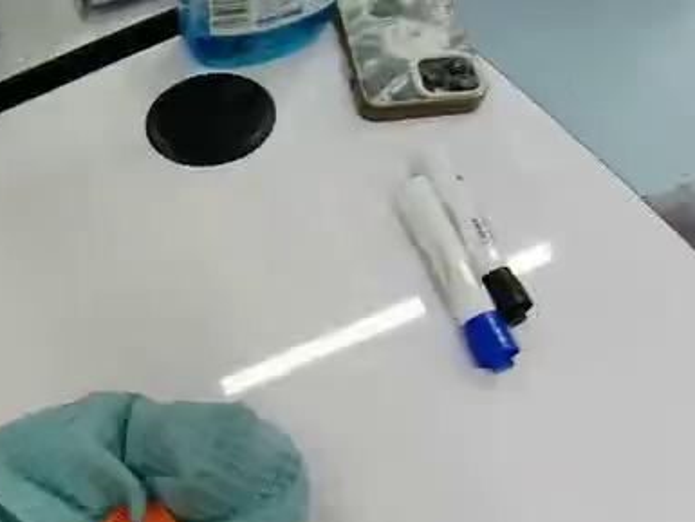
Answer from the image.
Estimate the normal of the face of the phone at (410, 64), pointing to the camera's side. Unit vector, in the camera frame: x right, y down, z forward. (0.24, -0.63, -0.74)
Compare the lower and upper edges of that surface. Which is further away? upper
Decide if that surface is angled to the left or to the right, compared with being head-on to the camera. right
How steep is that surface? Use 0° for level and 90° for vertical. 1°
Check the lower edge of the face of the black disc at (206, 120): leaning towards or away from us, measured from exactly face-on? towards
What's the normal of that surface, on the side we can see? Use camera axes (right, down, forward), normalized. (0.25, -0.63, -0.74)
